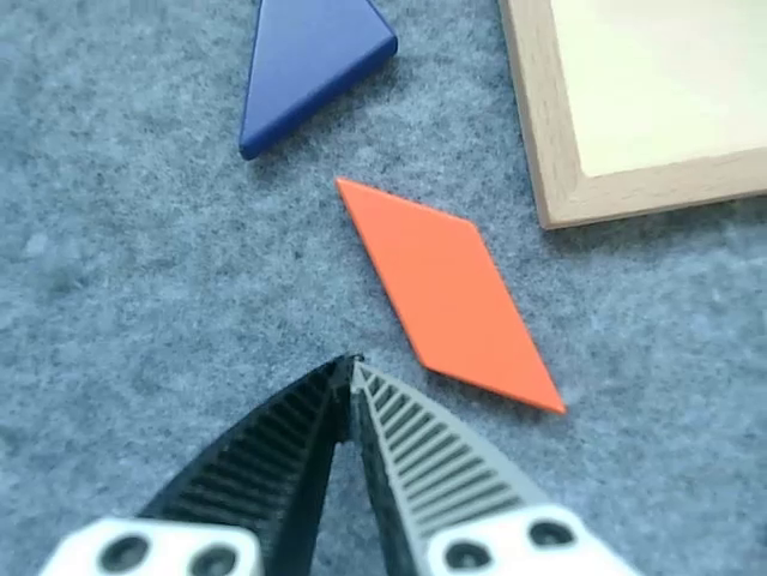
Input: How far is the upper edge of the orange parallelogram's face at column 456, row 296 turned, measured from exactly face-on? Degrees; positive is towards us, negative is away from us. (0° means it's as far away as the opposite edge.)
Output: -2
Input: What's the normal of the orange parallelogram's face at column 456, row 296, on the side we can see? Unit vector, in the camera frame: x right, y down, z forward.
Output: x=-0.03, y=-0.05, z=-1.00
